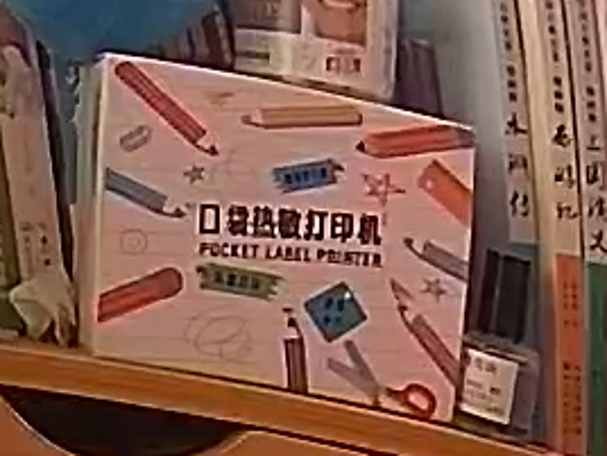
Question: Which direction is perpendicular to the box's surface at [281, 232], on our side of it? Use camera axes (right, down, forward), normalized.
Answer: x=0.25, y=-0.01, z=-0.97

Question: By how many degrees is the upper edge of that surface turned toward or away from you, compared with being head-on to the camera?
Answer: 0 degrees.

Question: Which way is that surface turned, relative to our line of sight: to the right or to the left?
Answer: Right.

